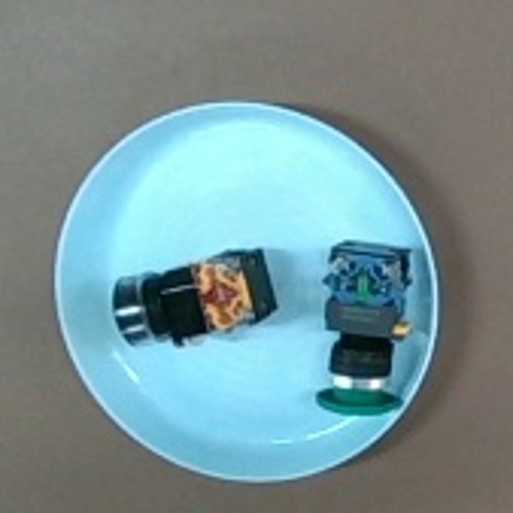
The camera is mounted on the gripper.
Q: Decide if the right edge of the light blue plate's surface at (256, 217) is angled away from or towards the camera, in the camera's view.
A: Towards the camera
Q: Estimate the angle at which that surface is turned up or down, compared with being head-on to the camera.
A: 9° down
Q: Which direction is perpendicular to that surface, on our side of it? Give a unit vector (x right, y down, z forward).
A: (-0.33, 0.18, -0.93)
